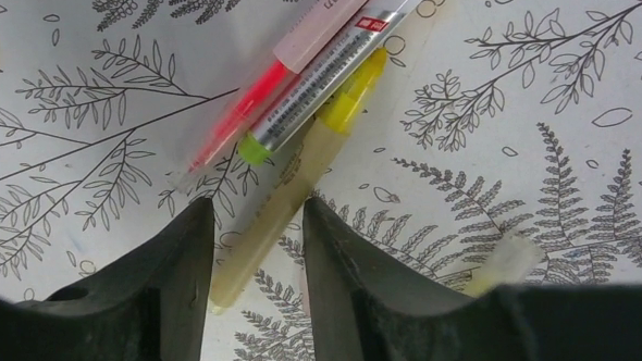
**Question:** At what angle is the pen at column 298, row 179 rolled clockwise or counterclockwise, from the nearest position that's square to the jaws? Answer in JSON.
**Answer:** {"direction": "clockwise", "degrees": 31}

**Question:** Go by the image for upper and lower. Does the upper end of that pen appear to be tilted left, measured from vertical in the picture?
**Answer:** no

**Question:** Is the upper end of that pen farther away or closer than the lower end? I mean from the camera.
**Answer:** closer

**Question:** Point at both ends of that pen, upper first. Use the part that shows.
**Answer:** column 384, row 49 and column 211, row 309

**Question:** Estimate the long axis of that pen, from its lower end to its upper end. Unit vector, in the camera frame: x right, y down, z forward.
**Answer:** (0.52, -0.76, -0.39)

